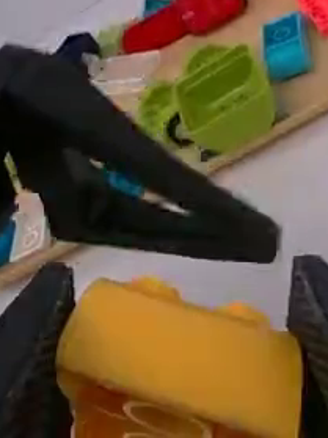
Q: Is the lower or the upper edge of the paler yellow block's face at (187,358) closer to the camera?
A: Lower.
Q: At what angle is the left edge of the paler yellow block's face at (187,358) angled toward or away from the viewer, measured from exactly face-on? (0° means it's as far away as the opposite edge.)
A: Toward by 5°.
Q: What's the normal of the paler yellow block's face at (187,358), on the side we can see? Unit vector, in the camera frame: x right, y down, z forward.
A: [0.05, -0.54, -0.84]
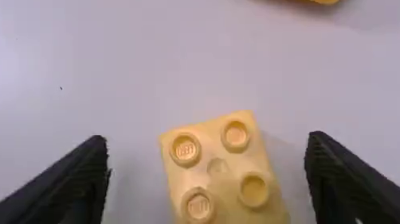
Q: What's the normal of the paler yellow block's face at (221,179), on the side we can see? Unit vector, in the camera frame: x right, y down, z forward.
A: [-0.06, -0.26, -0.96]
